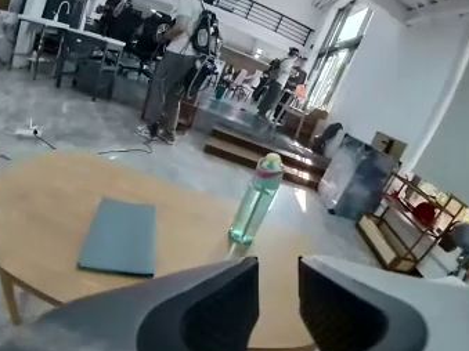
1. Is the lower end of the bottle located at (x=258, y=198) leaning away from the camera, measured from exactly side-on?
yes
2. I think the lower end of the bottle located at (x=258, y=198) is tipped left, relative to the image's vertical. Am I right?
yes
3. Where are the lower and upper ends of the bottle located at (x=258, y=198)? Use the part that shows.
(x=237, y=242) and (x=279, y=155)
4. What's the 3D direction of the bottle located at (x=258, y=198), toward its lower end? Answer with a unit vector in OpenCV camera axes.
(-0.34, 0.84, 0.43)
